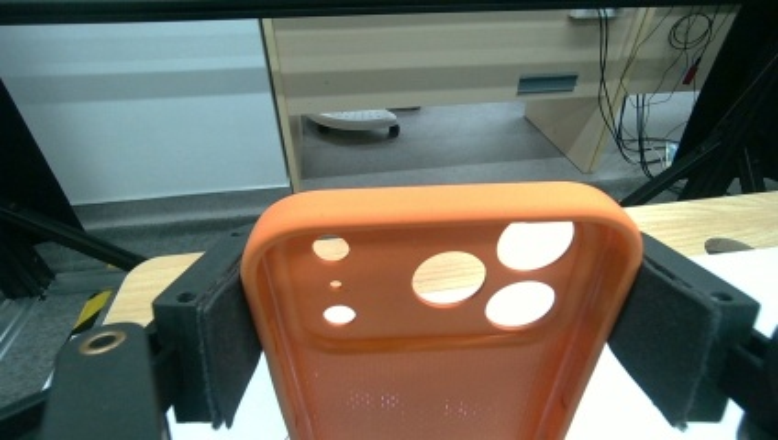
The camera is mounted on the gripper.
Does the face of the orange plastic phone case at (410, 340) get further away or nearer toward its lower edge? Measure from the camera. further away
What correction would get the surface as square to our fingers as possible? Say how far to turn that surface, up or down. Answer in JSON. {"turn": "up", "degrees": 10}
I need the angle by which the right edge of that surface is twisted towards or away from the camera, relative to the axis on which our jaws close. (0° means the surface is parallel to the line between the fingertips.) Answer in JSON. {"direction": "away", "degrees": 3}
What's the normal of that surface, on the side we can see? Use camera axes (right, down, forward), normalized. (0.04, 0.48, -0.88)
